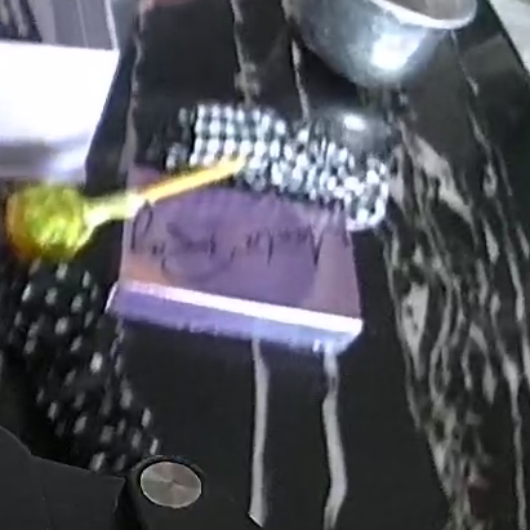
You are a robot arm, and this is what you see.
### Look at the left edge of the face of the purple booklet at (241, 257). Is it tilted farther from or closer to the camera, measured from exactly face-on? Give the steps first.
Normal (right, down, forward): x=0.40, y=-0.56, z=-0.73
Result: closer to the camera

